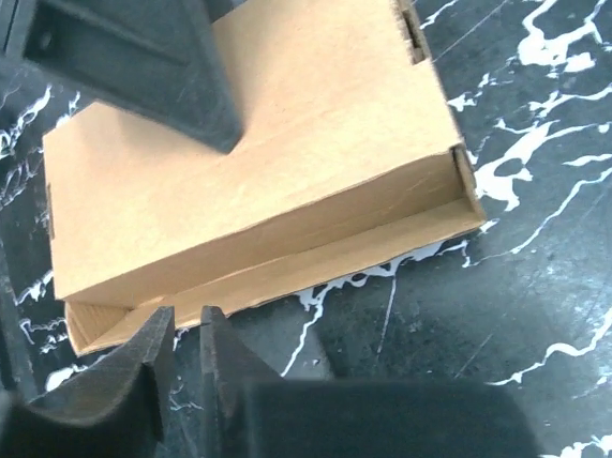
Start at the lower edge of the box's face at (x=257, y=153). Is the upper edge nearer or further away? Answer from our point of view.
further away
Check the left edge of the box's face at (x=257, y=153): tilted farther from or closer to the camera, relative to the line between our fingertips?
farther
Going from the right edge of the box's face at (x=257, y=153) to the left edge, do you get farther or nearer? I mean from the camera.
farther
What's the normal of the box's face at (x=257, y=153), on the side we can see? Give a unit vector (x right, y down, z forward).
(-0.37, -0.21, -0.90)
